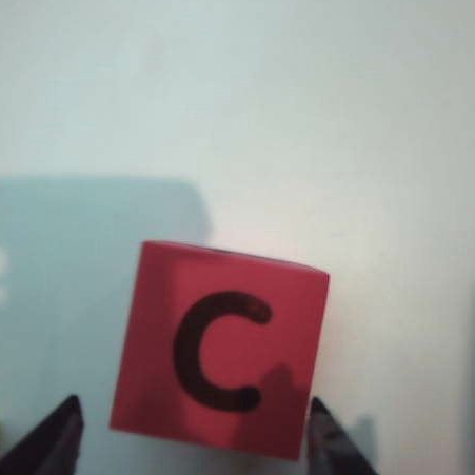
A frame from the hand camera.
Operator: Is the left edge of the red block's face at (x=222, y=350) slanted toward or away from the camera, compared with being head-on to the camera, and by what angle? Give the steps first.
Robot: Normal (right, down, forward): [0.02, 0.03, -1.00]
Result: 0 degrees
